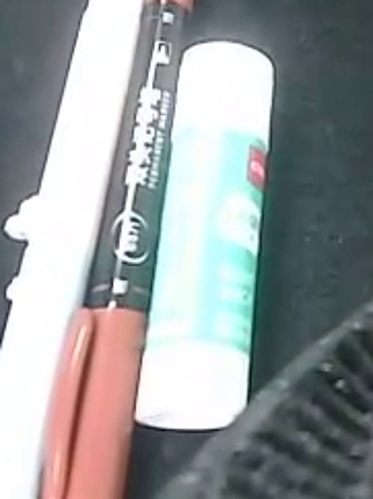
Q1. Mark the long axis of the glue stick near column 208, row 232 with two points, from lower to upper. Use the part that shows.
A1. column 193, row 429 and column 223, row 41

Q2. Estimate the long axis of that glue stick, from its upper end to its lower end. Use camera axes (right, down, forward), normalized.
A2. (-0.06, 0.93, -0.37)

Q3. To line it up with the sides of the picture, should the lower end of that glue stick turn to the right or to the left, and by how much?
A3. Turn it 4° right.

